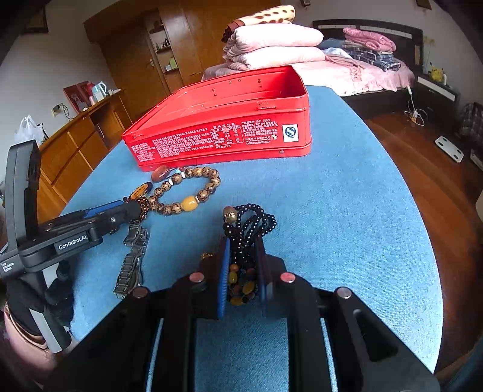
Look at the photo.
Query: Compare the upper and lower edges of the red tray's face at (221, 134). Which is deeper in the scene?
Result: The lower edge
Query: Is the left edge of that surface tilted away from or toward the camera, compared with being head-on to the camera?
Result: Away from the camera
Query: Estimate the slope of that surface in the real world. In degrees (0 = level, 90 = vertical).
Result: 90°
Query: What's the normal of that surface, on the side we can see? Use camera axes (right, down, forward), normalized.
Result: x=-0.17, y=0.73, z=-0.66
